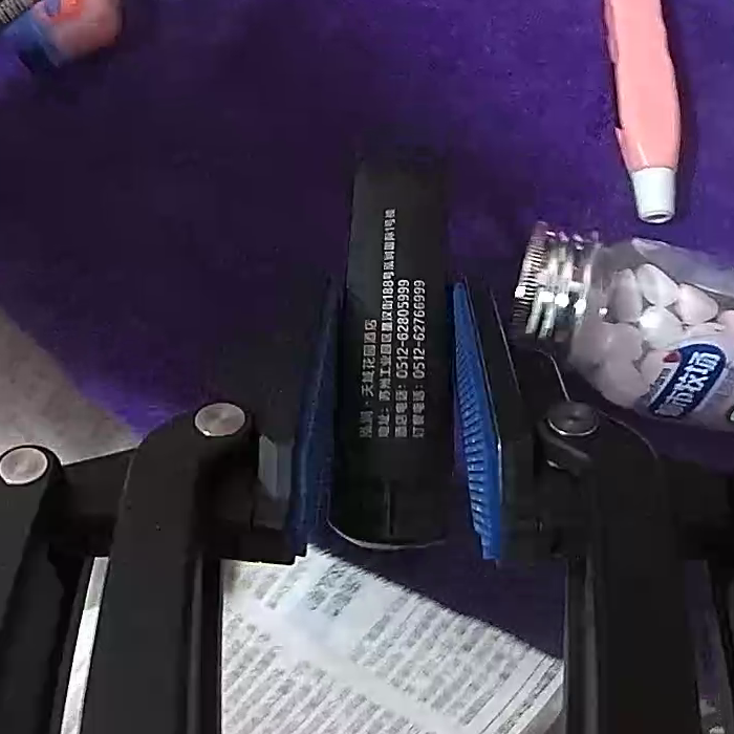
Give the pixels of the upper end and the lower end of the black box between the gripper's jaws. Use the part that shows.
x=407, y=153 and x=385, y=552
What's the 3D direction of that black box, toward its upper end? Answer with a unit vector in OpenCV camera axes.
x=0.07, y=-0.98, z=0.17
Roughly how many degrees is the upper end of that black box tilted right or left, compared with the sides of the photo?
right by 3°
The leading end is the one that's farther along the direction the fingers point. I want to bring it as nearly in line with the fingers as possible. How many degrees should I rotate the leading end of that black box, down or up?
turn it down by 44°
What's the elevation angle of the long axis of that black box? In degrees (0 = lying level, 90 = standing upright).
7°
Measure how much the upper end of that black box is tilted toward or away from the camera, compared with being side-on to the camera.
away by 12°
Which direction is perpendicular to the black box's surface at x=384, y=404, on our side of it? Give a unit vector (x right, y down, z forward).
x=-0.10, y=-0.13, z=-0.99
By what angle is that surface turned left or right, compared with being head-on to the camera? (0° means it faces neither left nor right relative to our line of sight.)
left by 4°
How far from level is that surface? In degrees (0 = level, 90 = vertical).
5°
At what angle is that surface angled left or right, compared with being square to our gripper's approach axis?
left by 5°
